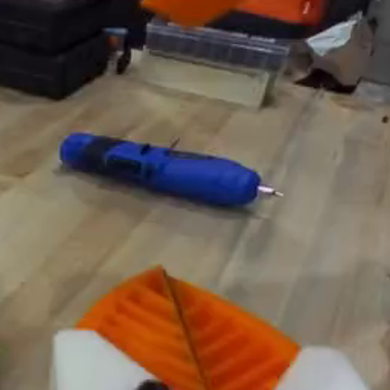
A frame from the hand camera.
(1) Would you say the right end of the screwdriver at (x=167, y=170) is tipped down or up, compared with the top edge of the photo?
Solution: down
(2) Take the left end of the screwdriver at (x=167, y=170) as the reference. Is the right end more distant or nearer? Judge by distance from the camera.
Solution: nearer
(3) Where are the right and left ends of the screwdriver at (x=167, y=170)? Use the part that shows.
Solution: (x=282, y=196) and (x=60, y=147)
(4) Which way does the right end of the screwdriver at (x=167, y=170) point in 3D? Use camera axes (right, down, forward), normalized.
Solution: (0.96, 0.25, -0.11)
